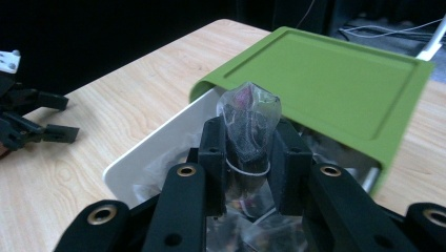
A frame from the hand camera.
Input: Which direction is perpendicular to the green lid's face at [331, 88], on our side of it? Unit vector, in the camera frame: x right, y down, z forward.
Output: x=-0.08, y=-0.71, z=-0.69
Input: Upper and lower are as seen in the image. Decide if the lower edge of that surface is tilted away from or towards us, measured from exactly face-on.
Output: Towards
